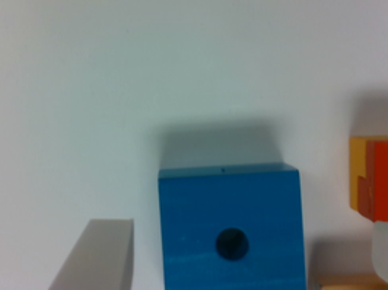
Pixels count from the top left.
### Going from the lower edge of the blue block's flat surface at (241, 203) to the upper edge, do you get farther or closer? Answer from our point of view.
Closer

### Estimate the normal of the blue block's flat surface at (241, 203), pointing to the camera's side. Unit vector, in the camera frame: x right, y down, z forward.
(0.06, 0.11, -0.99)

